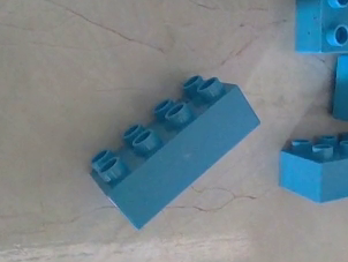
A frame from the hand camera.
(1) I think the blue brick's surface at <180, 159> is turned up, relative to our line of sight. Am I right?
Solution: No
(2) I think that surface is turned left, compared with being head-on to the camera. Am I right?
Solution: No
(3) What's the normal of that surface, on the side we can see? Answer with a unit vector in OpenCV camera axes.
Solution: (0.33, 0.14, -0.93)
